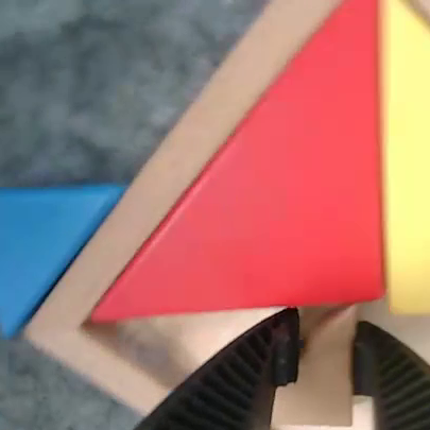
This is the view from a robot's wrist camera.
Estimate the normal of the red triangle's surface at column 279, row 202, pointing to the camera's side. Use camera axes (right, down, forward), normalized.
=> x=-0.23, y=0.26, z=-0.94
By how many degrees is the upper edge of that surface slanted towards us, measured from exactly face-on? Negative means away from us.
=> 13
